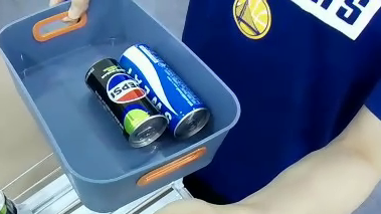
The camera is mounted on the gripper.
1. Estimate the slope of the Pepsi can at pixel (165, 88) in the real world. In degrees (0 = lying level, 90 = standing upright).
3°.
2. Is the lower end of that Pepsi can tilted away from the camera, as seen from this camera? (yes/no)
No.
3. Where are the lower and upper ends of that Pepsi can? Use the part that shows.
(199, 131) and (128, 48)
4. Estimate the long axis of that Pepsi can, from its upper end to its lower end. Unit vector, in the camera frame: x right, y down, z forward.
[0.57, 0.71, -0.41]
